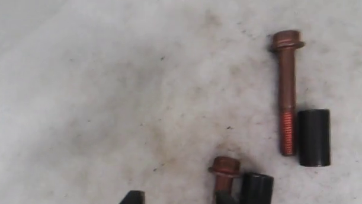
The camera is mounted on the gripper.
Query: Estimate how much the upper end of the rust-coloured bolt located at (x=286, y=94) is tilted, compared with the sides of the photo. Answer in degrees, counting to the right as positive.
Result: -1
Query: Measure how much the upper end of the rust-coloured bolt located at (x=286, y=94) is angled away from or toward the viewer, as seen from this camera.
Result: 1 deg toward the viewer.
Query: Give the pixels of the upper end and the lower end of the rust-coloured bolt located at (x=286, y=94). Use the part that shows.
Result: (x=285, y=30) and (x=288, y=155)
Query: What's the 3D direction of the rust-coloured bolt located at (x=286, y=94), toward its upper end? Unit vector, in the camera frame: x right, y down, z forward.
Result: (-0.07, -1.00, -0.02)
